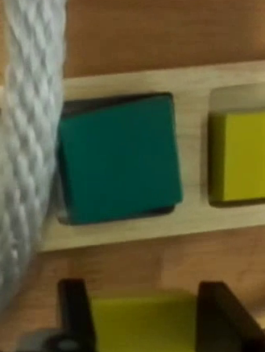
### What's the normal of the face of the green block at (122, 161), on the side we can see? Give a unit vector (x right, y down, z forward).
(0.27, 0.18, -0.94)

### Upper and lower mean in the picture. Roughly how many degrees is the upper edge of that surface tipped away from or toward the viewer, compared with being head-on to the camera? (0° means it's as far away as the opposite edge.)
9° toward

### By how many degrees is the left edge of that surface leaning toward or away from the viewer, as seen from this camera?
15° toward

